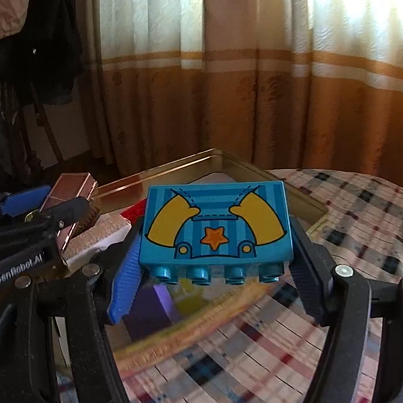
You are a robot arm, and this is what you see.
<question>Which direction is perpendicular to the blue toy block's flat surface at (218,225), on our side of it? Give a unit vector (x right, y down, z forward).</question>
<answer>x=-0.11, y=-0.47, z=-0.88</answer>
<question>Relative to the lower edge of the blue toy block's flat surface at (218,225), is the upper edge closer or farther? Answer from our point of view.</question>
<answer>farther</answer>
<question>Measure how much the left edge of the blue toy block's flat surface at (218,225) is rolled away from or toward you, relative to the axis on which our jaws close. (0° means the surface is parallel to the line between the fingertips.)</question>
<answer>4 degrees away</answer>
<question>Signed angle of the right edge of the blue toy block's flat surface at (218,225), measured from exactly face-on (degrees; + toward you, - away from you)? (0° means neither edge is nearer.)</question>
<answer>4</answer>
